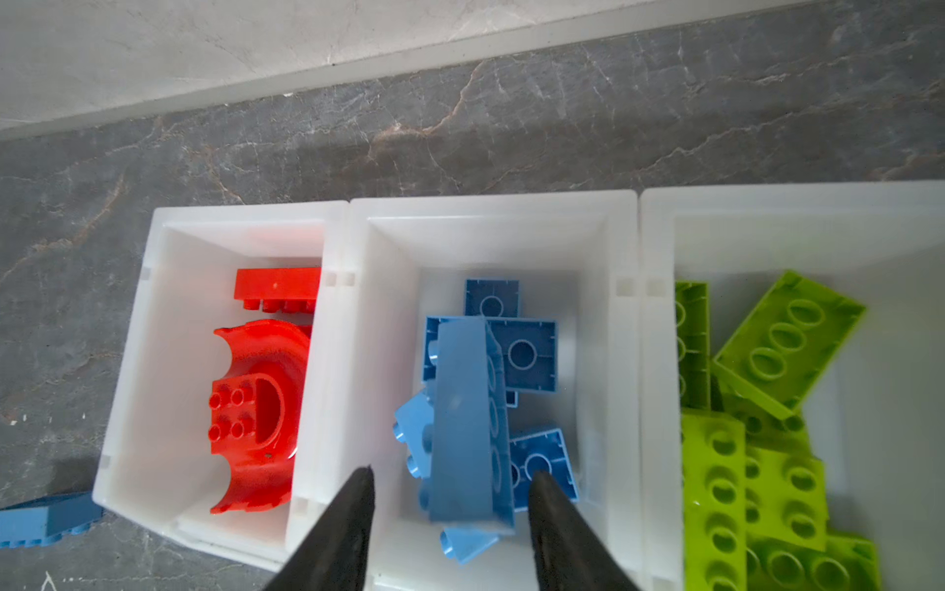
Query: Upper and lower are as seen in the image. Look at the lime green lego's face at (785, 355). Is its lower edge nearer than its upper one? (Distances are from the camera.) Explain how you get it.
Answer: Normal (right, down, forward): x=-0.20, y=-0.45, z=-0.87
Result: yes
